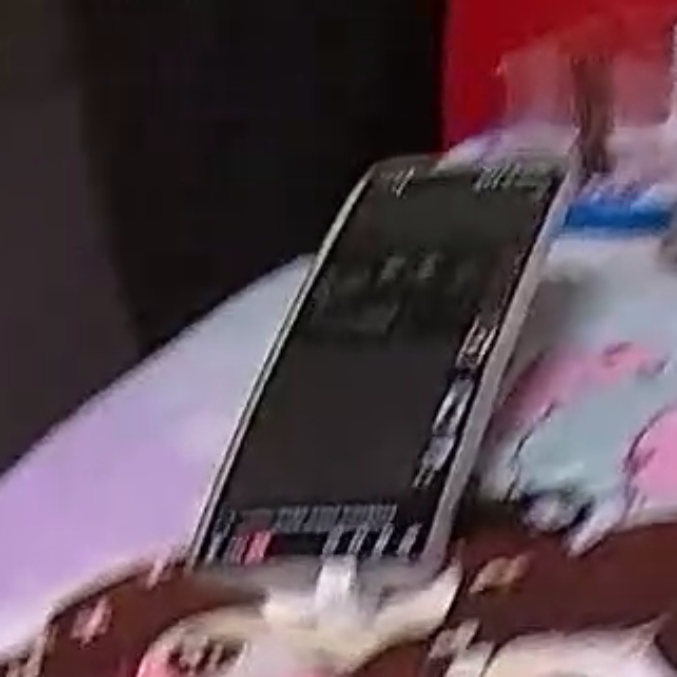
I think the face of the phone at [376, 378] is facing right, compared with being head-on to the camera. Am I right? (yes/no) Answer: no
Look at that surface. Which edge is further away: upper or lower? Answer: upper
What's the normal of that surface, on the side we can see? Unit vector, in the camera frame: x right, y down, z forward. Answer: x=-0.31, y=-0.67, z=-0.68
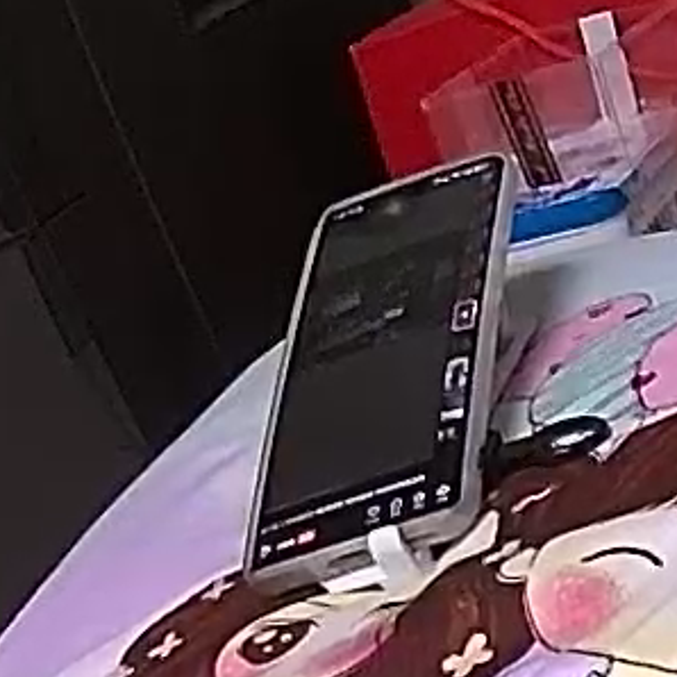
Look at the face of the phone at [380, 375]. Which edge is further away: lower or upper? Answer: upper
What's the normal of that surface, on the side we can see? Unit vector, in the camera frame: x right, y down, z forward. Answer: x=-0.49, y=-0.64, z=-0.59
